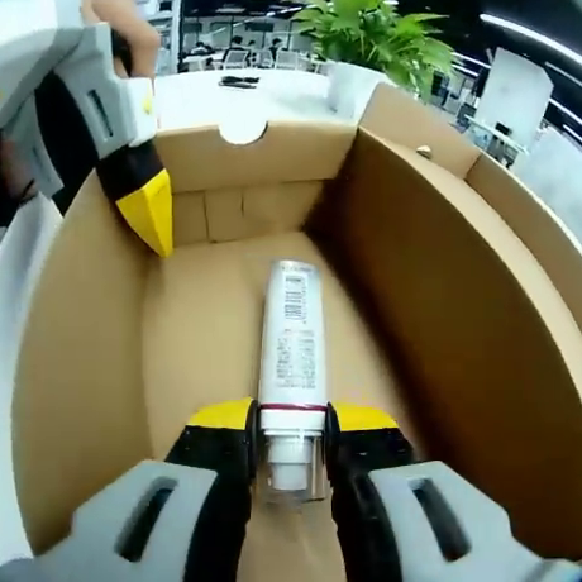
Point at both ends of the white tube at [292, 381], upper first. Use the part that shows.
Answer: [291, 261] and [292, 499]
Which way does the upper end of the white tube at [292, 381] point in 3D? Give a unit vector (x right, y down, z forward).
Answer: x=-0.01, y=-0.81, z=0.58
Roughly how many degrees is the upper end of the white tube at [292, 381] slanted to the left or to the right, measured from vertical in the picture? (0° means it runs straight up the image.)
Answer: 0°
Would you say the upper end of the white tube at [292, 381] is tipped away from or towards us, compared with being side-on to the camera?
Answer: Away from us
